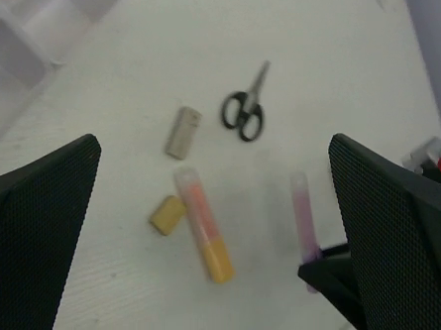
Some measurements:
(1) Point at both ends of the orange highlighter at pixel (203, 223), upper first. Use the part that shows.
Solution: (182, 168) and (225, 281)
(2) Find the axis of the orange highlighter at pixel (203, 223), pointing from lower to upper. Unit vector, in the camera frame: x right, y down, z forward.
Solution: x=-0.38, y=-0.93, z=0.05
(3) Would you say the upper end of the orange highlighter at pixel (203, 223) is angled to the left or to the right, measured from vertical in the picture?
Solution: Left
